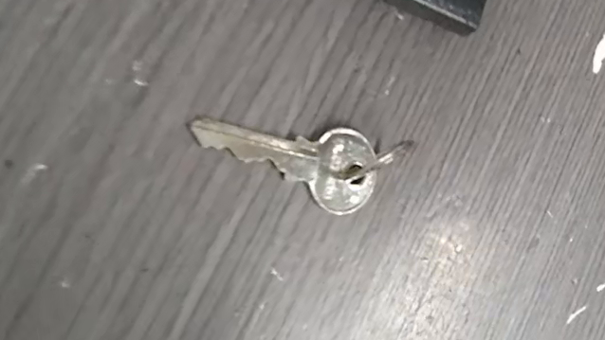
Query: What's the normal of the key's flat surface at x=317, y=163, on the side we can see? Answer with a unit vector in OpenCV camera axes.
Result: x=0.34, y=-0.01, z=-0.94
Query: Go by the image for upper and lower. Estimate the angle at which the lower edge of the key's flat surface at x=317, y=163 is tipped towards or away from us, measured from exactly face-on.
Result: 1° towards
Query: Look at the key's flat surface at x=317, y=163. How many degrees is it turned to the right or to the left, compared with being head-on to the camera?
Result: 21° right
